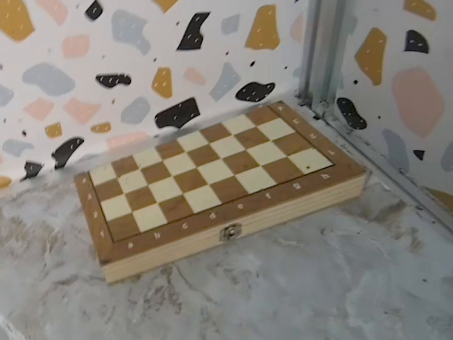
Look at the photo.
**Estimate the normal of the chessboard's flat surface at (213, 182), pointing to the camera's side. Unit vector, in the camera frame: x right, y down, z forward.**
[0.00, -0.72, -0.69]

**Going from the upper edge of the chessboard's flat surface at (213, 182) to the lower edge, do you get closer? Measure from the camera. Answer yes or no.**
Yes

